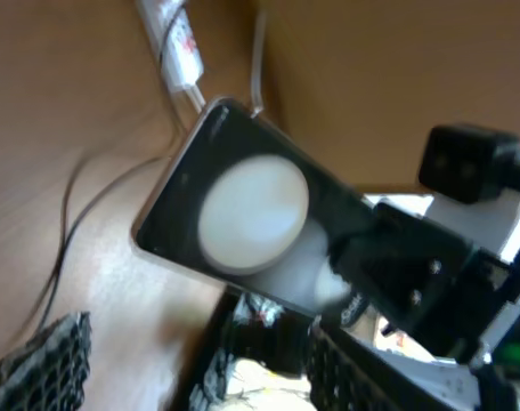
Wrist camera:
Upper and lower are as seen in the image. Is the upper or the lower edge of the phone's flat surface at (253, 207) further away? the lower edge
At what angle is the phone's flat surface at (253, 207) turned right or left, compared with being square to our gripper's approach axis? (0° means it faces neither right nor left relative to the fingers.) 20° right
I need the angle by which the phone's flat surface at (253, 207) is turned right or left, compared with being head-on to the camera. 30° right
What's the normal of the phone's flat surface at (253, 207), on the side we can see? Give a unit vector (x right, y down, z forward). (0.47, 0.40, -0.79)
